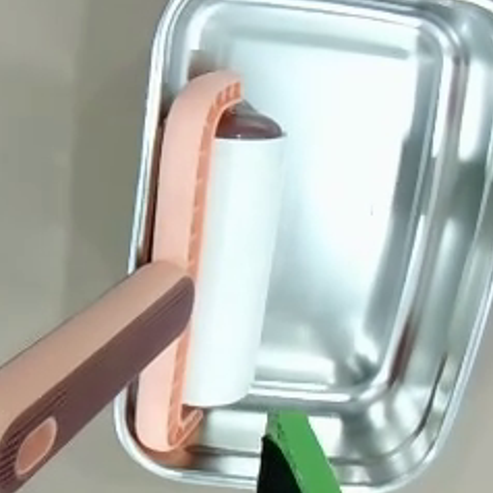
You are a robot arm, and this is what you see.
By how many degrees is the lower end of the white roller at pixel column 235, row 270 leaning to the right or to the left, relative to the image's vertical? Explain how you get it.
Ends: lower column 218, row 408; upper column 247, row 132
Result: 6 deg left

